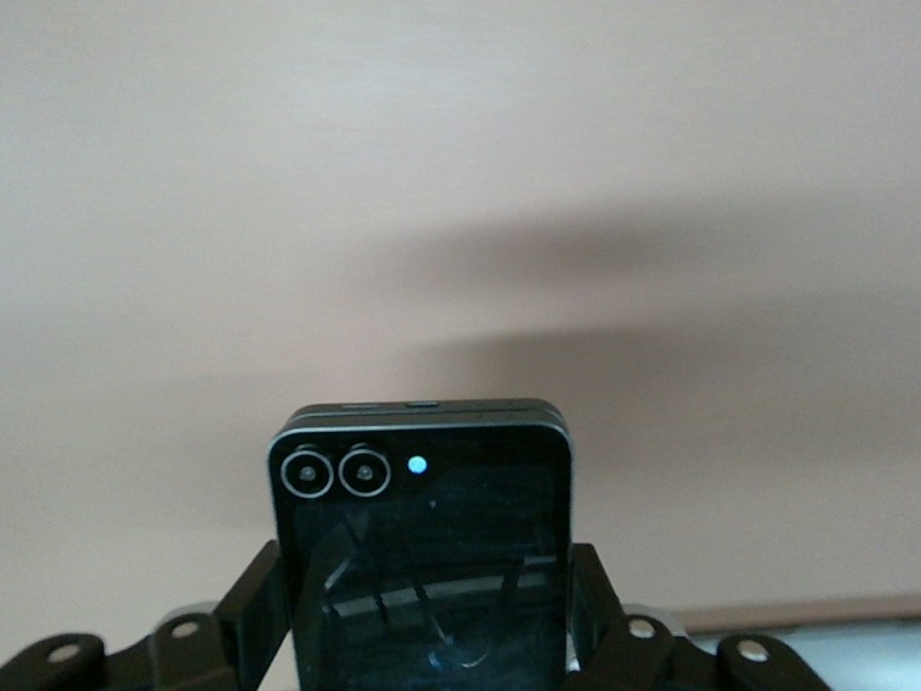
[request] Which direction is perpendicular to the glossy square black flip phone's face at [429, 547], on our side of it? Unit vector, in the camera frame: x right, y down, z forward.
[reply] x=0.04, y=0.25, z=-0.97
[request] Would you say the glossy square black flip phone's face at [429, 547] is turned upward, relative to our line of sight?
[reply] no
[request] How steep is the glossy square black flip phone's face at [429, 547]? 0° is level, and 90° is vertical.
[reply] 8°
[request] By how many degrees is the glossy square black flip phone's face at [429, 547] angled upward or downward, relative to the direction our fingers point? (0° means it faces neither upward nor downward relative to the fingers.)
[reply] 10° down
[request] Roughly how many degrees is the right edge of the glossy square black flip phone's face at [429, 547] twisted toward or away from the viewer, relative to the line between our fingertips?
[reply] 2° away
